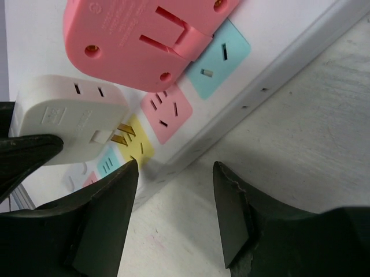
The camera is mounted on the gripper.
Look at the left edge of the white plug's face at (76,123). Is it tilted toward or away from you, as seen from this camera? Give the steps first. Normal (right, down, forward): (0.46, 0.79, -0.40)
Result: Toward me.
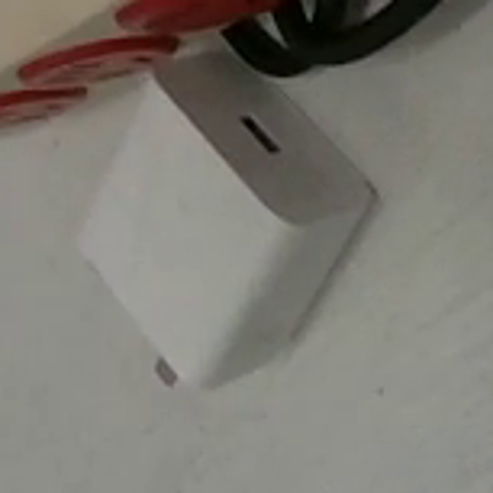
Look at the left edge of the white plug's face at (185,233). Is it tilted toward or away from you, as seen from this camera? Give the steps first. Normal (right, down, forward): (-0.69, 0.26, -0.67)
Result: Away from me.
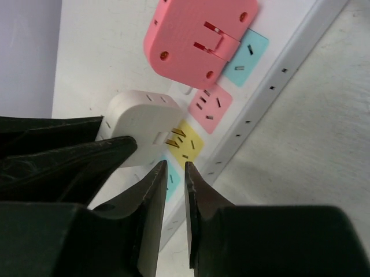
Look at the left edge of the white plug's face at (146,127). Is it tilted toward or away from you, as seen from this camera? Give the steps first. Normal (right, down, forward): (0.56, 0.66, -0.51)
Result: Toward me.
